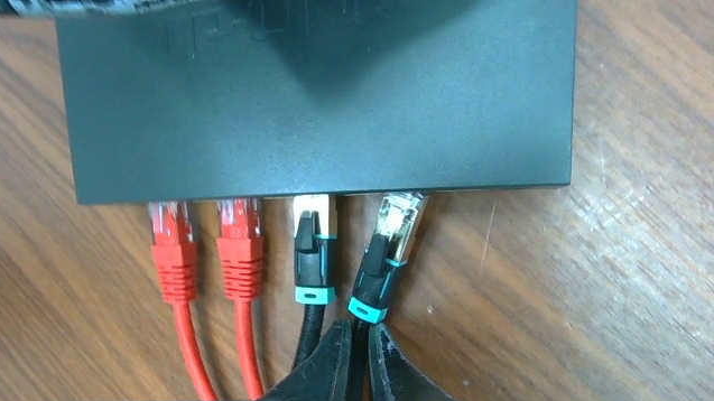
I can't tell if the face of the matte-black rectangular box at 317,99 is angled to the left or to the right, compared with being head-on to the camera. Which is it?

To the left.

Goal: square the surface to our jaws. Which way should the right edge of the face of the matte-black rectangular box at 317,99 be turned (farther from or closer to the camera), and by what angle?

Turn it farther from the camera by 16°.

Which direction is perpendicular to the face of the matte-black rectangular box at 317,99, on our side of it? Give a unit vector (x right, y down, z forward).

(-0.30, -0.02, -0.95)

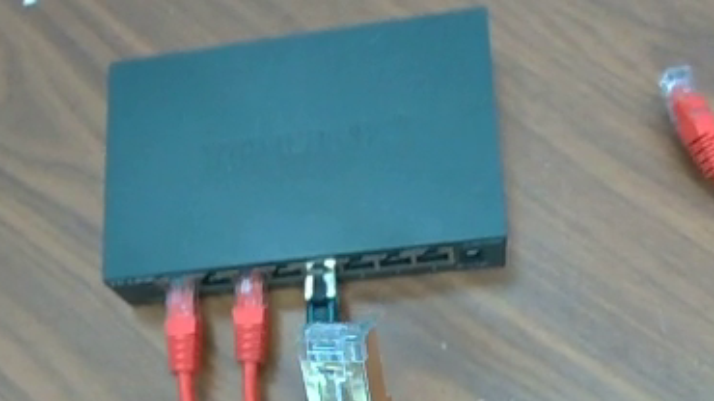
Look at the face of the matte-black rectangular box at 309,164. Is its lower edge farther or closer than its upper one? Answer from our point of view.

Closer.

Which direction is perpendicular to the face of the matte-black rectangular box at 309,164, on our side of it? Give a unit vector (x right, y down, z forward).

(-0.17, -0.49, -0.85)

